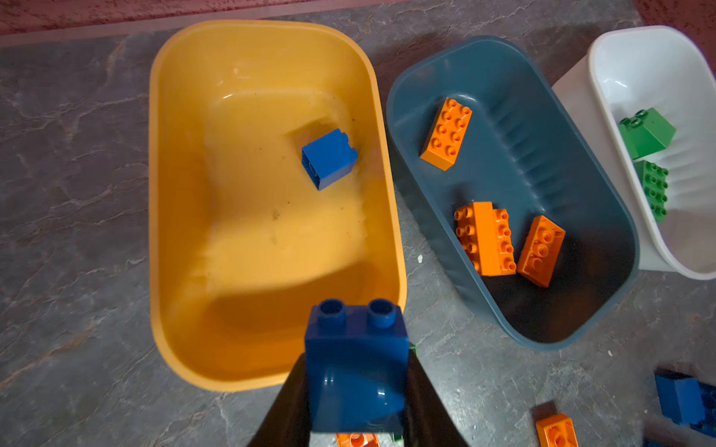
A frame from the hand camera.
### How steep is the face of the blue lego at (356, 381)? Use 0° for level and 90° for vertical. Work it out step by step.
Normal (right, down, forward): (0.01, 0.19, -0.98)
Up: (0.17, -0.15, -0.97)
Result: 22 degrees.

